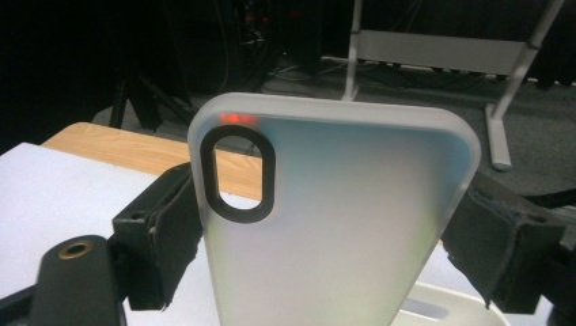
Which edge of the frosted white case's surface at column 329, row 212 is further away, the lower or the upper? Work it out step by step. Normal (right, down, forward): x=-0.04, y=0.54, z=-0.84
Result: the lower edge
